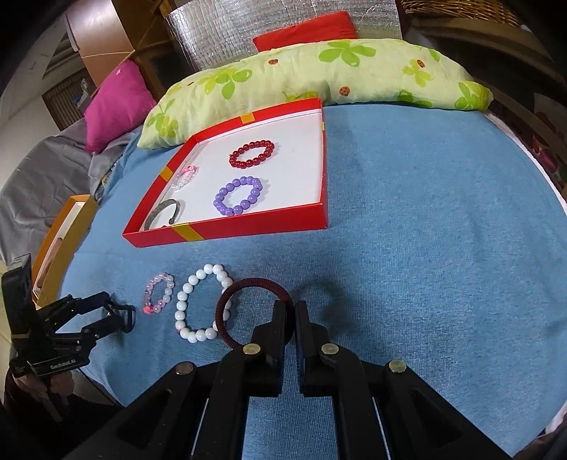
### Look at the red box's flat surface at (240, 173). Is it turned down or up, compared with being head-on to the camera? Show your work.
Normal (right, down, forward): (-0.29, -0.60, -0.75)
Result: up

